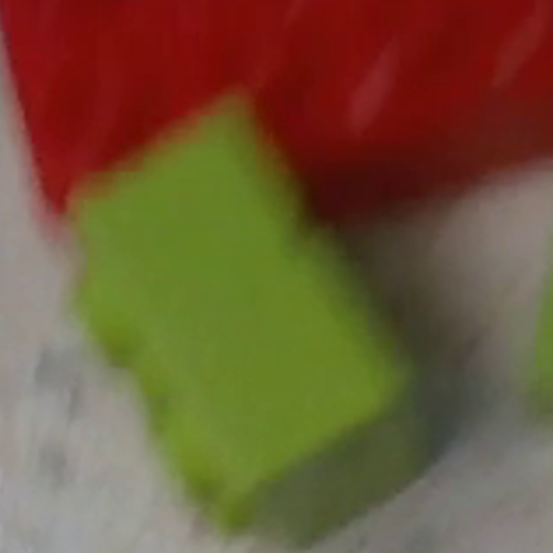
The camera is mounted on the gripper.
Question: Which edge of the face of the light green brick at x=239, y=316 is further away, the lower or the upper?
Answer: The upper edge

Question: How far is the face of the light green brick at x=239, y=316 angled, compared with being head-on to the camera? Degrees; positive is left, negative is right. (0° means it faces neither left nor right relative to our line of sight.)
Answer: 12

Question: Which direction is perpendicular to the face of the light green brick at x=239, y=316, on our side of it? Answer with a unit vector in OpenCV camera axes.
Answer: (-0.16, -0.36, -0.92)

